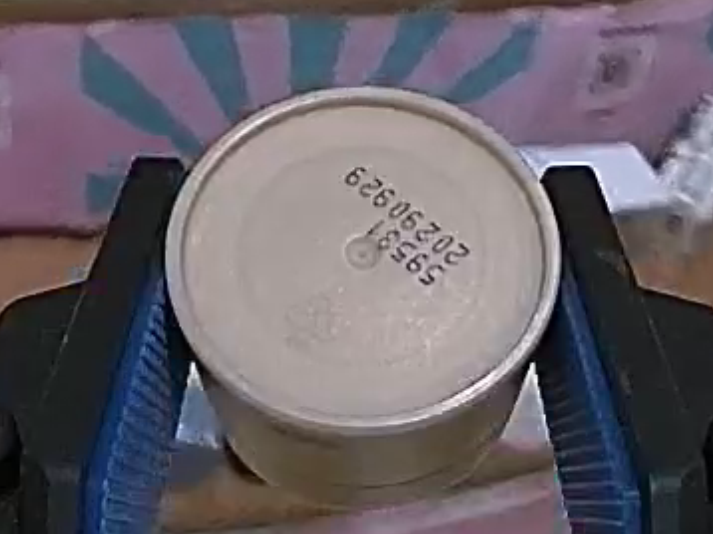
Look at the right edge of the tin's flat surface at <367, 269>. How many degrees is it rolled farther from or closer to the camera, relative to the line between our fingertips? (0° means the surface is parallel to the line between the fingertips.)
2° farther from the camera
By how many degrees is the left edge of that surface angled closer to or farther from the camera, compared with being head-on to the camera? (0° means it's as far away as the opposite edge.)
3° closer to the camera
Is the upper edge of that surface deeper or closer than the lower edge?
deeper
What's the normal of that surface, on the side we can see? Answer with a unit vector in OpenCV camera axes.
x=0.04, y=-0.43, z=-0.90
